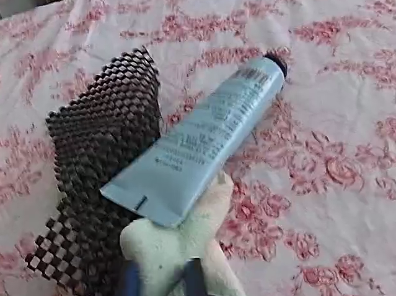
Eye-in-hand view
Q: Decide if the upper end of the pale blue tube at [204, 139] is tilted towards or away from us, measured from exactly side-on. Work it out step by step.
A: Ends: upper [277, 57]; lower [131, 222]
Axis, lower to upper (right, down, forward): (0.57, -0.64, 0.52)
Result: Away from us.
